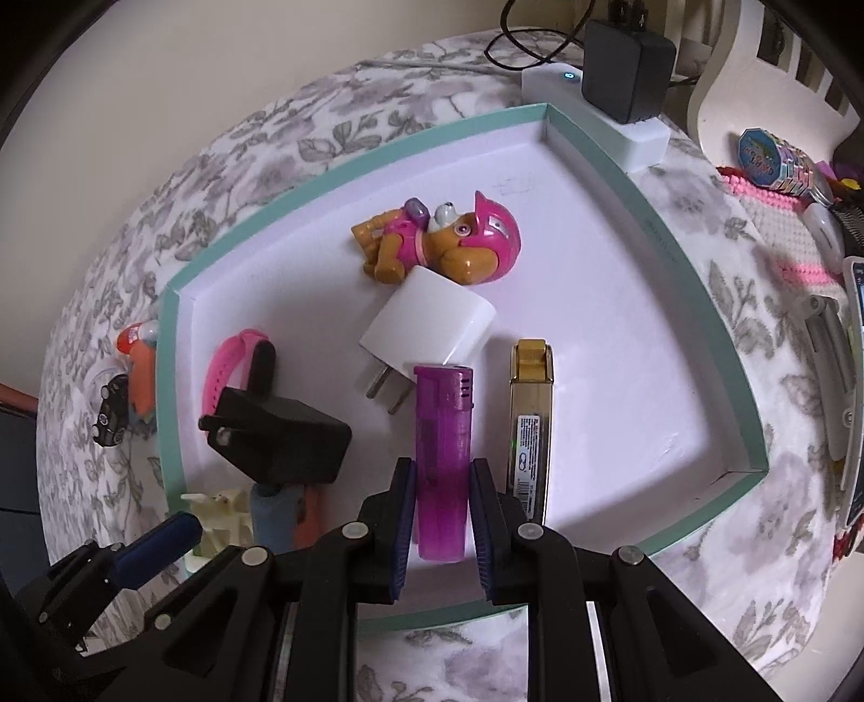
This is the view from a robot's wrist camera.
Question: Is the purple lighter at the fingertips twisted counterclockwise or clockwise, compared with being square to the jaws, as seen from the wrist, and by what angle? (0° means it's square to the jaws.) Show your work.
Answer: Ends: upper x=442, y=365; lower x=442, y=561
Axis, lower to upper (right, down, forward): [0.00, -1.00, -0.03]
Fingers: [0.02, -0.17, 0.99]
Result: 0°.

